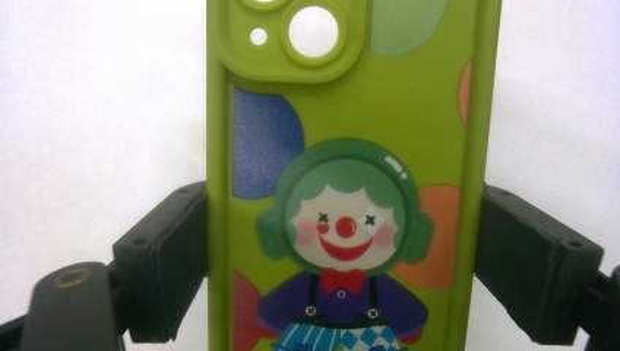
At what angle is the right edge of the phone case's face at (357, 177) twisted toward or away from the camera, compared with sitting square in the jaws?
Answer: 1° toward
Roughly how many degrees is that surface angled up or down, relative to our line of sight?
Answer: 8° down
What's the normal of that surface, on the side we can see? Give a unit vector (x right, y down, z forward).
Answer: [-0.02, 0.13, -0.99]
